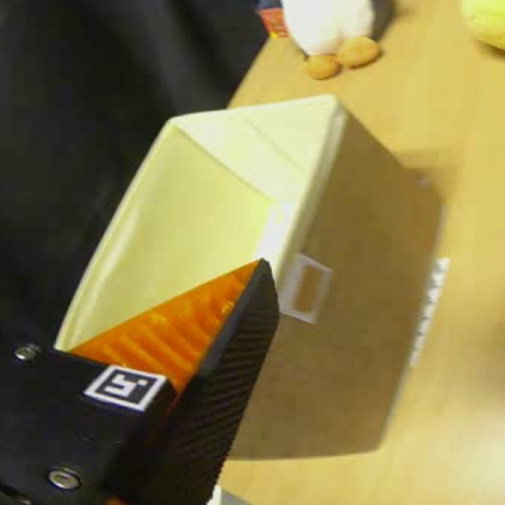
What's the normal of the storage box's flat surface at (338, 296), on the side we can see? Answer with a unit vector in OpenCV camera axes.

(0.70, 0.13, -0.70)

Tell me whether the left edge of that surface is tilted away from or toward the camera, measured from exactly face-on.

Toward.

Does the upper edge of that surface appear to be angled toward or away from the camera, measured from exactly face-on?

Toward.

